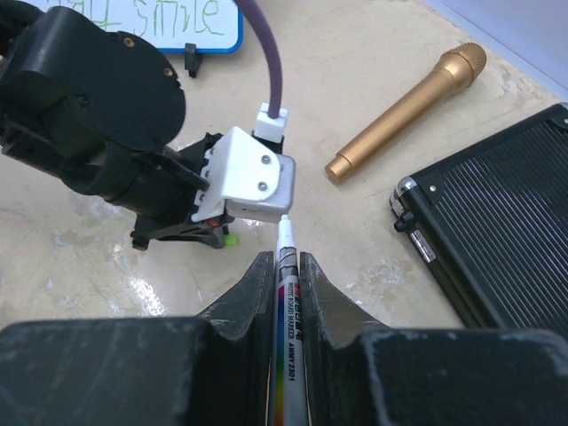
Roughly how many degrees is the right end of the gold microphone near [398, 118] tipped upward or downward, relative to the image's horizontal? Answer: up by 40°
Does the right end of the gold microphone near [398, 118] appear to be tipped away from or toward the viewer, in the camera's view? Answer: away
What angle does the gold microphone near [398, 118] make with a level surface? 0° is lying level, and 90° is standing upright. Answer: 3°
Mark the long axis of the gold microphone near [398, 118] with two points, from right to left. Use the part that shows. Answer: [482, 48] and [328, 176]
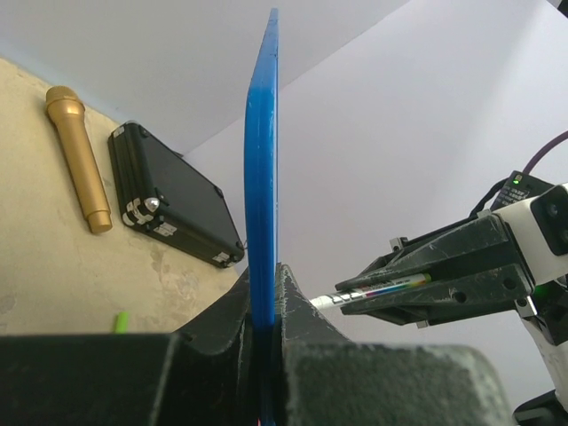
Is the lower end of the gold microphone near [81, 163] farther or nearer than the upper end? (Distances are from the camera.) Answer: nearer
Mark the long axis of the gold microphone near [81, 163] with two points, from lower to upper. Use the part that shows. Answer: [102, 232] and [59, 86]
